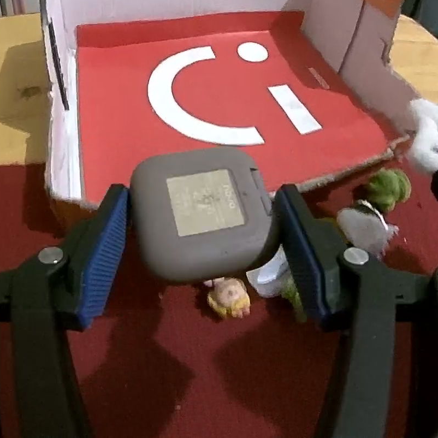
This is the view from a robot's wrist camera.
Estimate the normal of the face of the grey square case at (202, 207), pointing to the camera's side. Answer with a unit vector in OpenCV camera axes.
[0.16, -0.37, -0.91]

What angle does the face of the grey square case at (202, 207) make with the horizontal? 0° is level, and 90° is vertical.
7 deg.

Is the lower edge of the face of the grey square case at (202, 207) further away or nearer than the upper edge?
Nearer.

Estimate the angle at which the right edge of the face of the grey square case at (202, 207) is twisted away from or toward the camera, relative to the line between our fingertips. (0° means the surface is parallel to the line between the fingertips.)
Away by 6 deg.

